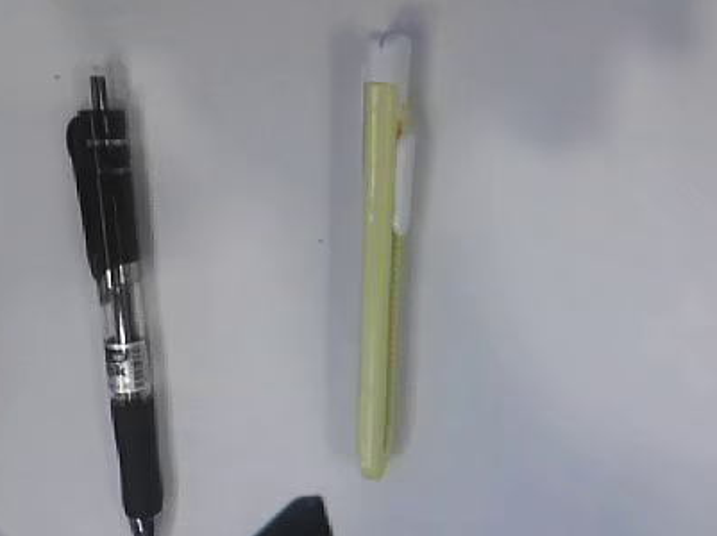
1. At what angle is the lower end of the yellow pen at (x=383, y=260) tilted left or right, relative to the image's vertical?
Left by 2 degrees.
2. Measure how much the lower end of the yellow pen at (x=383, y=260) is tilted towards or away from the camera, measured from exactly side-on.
Away from the camera by 15 degrees.
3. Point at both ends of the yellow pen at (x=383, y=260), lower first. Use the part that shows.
(x=374, y=477) and (x=392, y=33)
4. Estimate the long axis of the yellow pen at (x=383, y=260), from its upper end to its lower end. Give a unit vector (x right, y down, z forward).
[-0.04, 0.97, 0.26]
